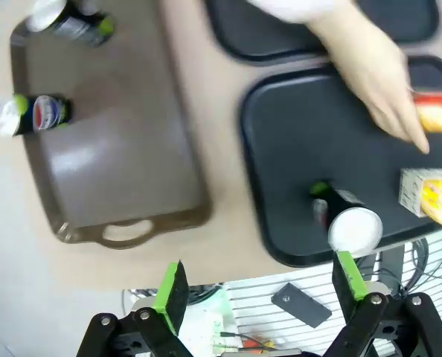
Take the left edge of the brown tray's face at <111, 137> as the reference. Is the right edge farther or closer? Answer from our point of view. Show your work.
Normal (right, down, forward): (-0.12, 0.25, -0.96)
Result: closer
